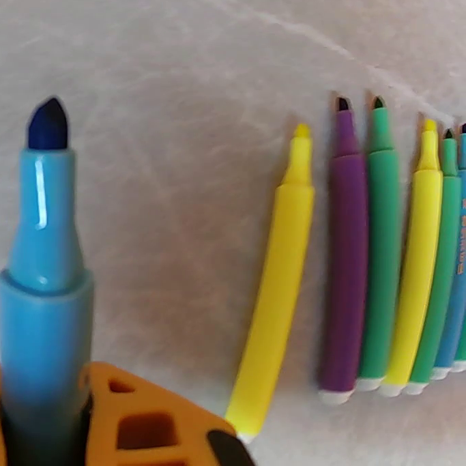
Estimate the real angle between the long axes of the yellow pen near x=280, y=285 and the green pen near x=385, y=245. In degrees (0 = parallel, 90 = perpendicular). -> 8 degrees
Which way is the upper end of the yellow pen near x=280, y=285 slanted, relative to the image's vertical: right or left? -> right
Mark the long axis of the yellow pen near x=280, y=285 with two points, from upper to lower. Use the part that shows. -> x=301, y=124 and x=236, y=439
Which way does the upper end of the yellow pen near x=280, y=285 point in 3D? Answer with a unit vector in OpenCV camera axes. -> x=0.17, y=-0.98, z=0.14
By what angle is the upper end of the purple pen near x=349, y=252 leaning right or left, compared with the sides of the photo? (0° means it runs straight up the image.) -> right by 1 degree
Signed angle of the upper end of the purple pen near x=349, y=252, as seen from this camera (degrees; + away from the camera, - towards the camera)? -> 3
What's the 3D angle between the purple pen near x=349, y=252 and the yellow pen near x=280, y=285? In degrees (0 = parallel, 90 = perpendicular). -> 9 degrees
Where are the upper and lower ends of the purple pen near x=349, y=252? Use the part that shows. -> x=340, y=97 and x=332, y=404
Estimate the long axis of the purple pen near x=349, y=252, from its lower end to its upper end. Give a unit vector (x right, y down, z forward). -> x=0.01, y=-1.00, z=0.10
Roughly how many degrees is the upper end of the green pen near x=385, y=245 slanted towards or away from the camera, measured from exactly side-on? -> away by 5 degrees
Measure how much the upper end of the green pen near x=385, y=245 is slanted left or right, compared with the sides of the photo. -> right by 2 degrees
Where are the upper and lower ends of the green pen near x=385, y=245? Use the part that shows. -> x=376, y=97 and x=368, y=390
